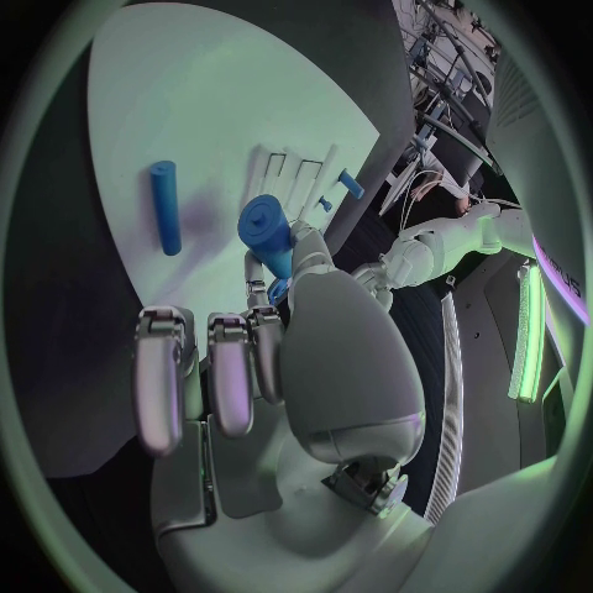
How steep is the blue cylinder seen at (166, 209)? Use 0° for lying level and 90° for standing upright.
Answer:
0 deg
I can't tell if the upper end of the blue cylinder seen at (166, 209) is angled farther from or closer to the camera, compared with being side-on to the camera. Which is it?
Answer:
closer
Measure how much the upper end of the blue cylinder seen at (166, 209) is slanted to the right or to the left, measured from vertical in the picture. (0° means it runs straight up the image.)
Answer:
left by 7 deg
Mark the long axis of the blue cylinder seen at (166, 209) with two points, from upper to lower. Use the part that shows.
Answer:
(162, 161) and (173, 255)
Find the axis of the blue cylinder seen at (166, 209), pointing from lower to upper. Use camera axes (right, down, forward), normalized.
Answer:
[0.39, -0.52, -0.76]
